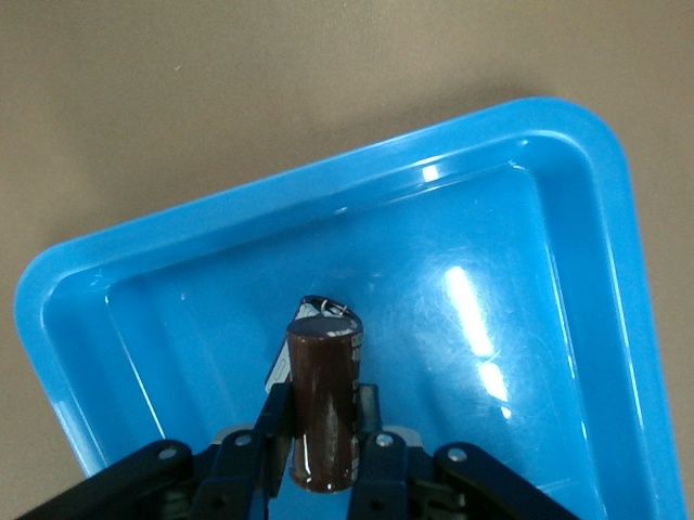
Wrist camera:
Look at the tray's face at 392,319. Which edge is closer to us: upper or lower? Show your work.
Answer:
Normal (right, down, forward): x=-0.05, y=0.20, z=-0.98
Result: The upper edge
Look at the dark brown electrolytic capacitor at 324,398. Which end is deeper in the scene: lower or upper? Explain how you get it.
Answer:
Ends: upper 325,314; lower 323,492
Axis, lower to upper (right, down, forward): x=0.02, y=-1.00, z=-0.09
Result: The lower end
